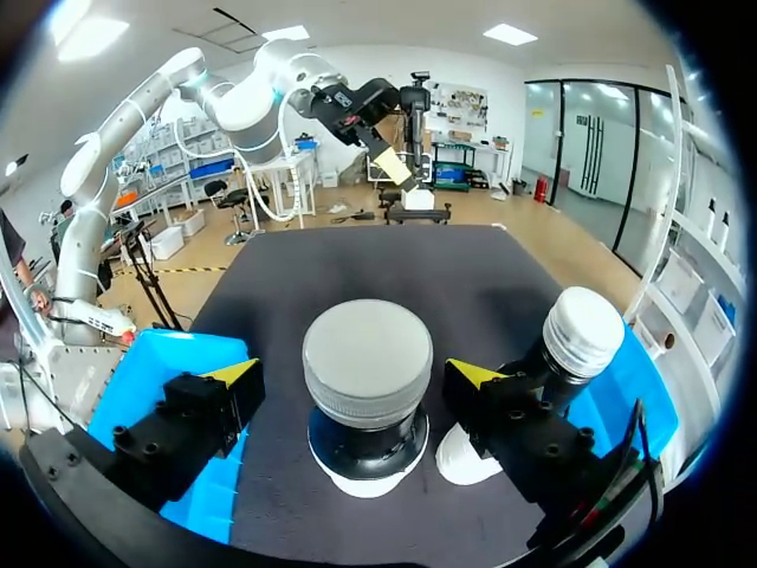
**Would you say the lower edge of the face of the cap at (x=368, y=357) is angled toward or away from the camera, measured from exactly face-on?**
toward

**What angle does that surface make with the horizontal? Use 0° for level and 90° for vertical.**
5°

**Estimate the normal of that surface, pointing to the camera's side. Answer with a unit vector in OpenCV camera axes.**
x=0.01, y=-0.74, z=-0.67

